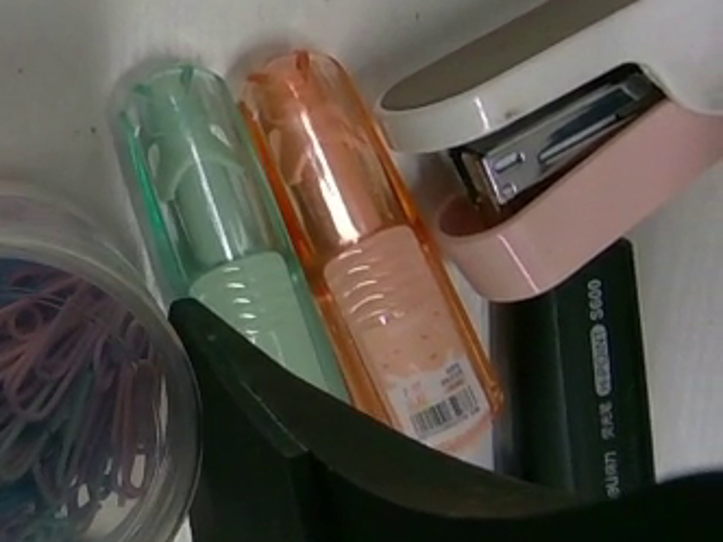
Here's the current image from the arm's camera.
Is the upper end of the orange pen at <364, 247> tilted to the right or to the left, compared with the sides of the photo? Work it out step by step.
Ends: upper <277, 58>; lower <458, 453>
Result: left
